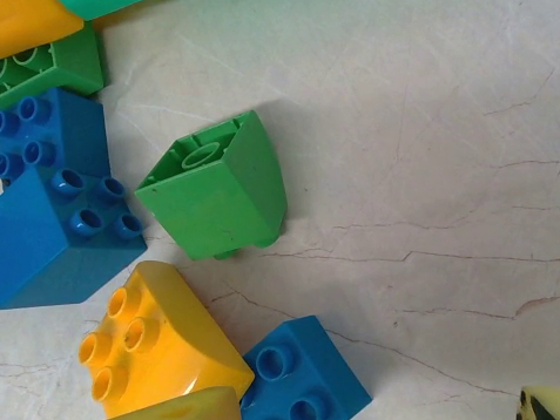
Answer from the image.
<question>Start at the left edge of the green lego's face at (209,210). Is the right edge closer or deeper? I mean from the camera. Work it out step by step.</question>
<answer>Normal (right, down, forward): [-0.21, 0.59, -0.78]
Result: Closer</answer>
